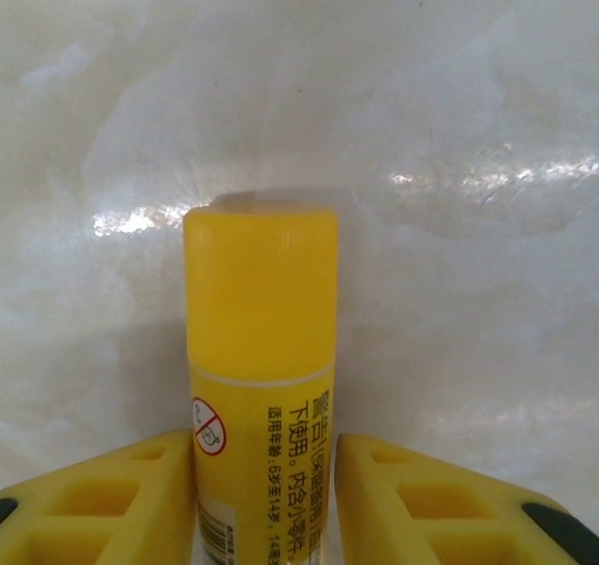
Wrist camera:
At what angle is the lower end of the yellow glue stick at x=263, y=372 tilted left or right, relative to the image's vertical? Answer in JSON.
{"direction": "left", "degrees": 1}
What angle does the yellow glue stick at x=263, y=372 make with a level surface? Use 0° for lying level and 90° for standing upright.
2°.
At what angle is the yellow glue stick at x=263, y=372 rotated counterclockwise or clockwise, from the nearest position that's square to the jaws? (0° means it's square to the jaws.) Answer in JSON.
{"direction": "clockwise", "degrees": 1}
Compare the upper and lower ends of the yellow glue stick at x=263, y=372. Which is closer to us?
The upper end.
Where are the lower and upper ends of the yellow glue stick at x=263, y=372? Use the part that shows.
x=261, y=564 and x=266, y=203
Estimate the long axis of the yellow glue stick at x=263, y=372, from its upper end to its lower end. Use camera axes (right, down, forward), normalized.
(-0.03, 0.98, 0.21)
